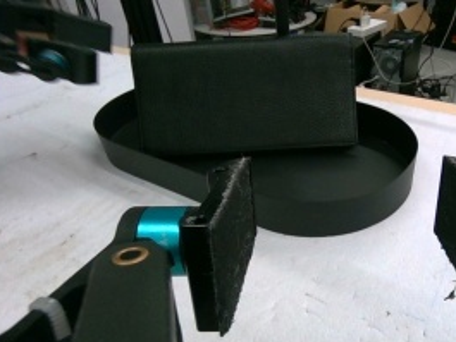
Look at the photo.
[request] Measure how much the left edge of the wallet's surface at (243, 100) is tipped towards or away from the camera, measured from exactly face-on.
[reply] 11° away
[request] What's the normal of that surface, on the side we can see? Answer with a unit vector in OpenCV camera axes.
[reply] [-0.22, 0.07, -0.97]
